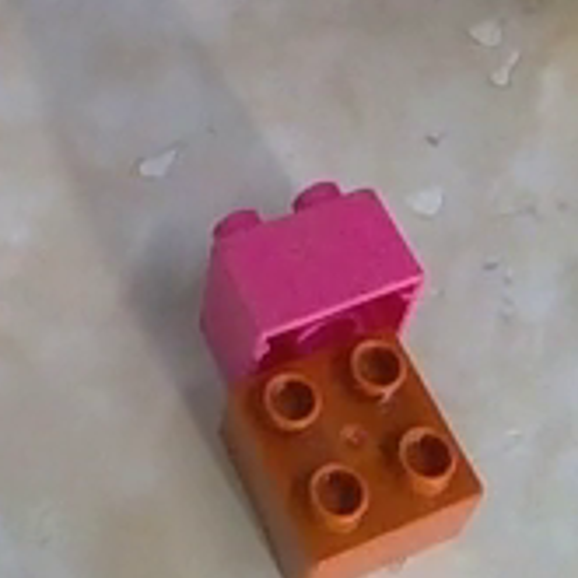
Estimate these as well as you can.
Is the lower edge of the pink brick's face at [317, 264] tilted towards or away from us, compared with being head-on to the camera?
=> Towards
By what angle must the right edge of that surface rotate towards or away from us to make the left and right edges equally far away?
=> Turn it towards us by 8°
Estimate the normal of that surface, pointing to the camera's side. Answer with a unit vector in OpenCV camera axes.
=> x=0.10, y=-0.47, z=-0.88
